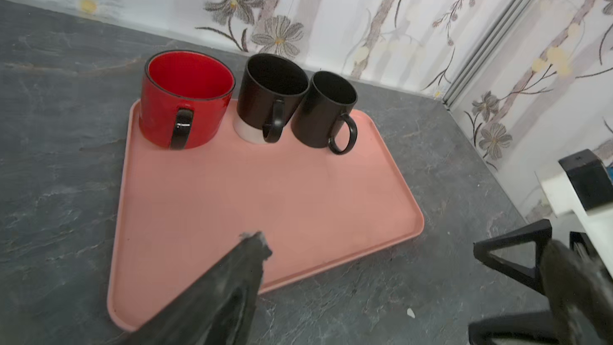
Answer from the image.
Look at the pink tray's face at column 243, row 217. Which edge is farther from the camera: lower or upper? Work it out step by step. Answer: Normal (right, down, forward): (0.34, -0.60, -0.73)
Result: the upper edge
